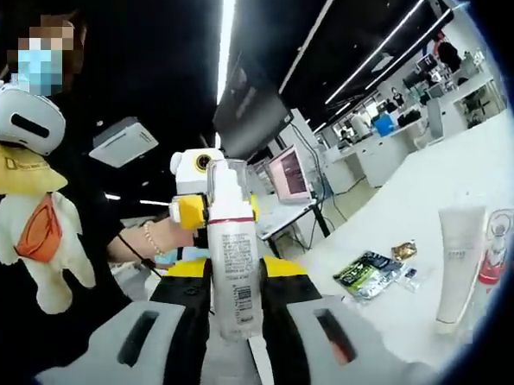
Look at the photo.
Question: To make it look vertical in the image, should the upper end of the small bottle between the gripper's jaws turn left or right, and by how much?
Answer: Turn it right by 5°.

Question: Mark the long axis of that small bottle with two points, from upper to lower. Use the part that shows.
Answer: x=226, y=159 and x=243, y=339

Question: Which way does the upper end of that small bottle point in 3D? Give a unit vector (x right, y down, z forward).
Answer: (-0.13, -0.95, 0.30)

